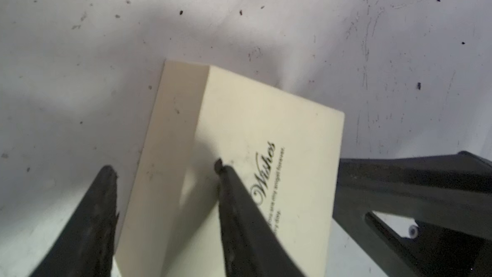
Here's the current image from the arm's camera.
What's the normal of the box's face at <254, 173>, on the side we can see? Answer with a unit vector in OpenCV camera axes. x=0.67, y=0.21, z=-0.71
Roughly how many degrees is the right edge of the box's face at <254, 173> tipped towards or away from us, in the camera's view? 45° away
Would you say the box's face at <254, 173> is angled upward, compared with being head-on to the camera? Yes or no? no
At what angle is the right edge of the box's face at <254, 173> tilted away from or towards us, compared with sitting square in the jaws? 28° away
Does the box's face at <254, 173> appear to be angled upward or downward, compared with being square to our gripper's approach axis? up
